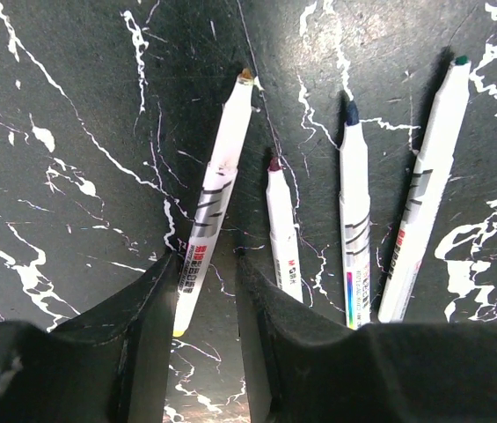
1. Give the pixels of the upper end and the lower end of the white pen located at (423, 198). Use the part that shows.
(464, 56) and (387, 323)
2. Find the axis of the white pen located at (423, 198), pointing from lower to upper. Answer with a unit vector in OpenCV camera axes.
[-0.09, -0.78, -0.63]
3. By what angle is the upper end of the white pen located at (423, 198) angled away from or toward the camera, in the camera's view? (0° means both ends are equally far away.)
40° toward.
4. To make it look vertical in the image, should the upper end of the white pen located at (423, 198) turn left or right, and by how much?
Turn it 16° left.
